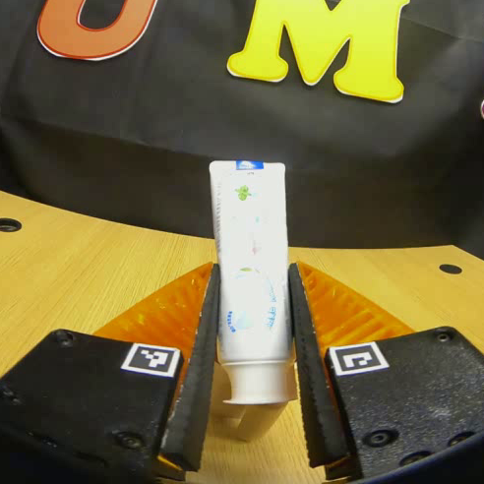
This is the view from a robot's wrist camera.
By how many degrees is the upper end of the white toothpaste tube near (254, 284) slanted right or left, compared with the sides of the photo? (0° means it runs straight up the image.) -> 2 degrees left
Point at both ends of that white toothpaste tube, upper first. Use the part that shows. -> (250, 161) and (258, 404)
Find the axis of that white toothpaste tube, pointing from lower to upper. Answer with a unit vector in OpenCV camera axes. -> (-0.01, -0.99, 0.16)
